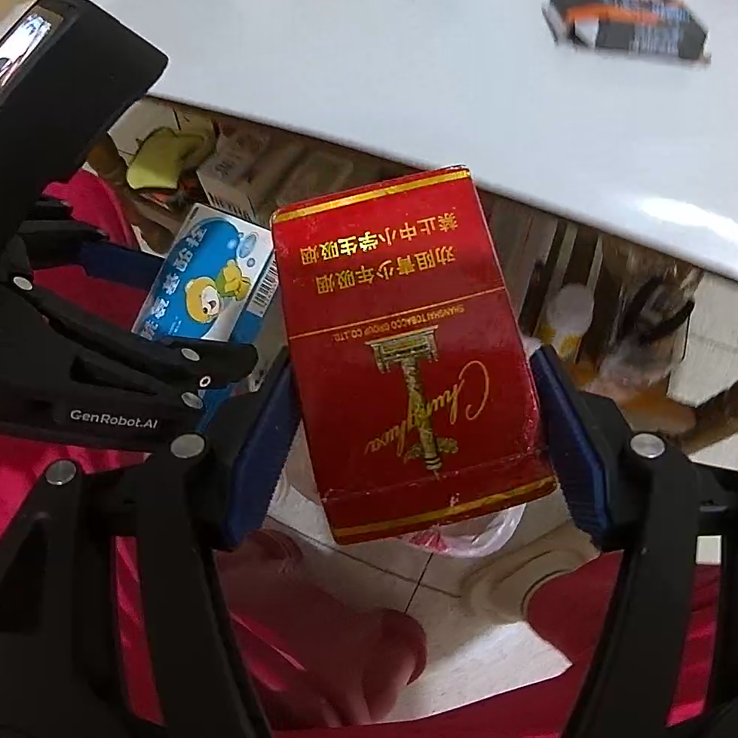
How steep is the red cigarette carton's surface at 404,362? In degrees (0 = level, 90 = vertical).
16 degrees
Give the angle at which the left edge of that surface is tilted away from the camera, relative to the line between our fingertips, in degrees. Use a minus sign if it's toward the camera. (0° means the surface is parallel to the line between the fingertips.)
2
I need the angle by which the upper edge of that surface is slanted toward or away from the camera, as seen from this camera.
4 degrees away
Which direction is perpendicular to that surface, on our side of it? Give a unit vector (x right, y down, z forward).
x=-0.13, y=-0.05, z=-0.99
